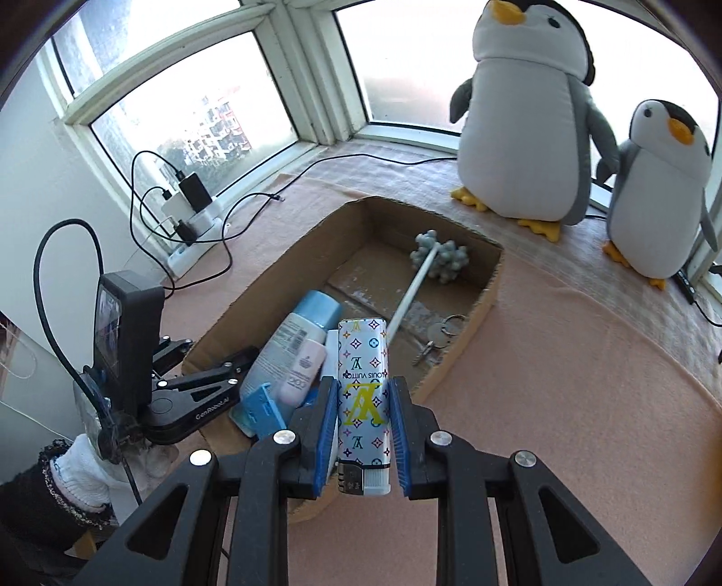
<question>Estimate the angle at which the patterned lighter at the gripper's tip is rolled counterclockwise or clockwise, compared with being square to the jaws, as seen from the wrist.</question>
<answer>CW by 1 deg</answer>
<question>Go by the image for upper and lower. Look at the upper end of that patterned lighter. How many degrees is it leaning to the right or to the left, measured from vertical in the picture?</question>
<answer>Right by 1 deg</answer>
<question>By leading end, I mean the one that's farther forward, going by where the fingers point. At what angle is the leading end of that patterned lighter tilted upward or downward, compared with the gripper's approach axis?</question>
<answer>Up by 53 deg</answer>
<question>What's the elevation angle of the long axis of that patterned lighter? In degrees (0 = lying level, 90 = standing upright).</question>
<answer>11 deg</answer>
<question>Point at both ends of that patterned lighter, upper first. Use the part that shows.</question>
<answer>(364,318) and (362,495)</answer>
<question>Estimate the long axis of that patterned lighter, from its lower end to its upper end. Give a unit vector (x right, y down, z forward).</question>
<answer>[0.02, -0.90, 0.44]</answer>
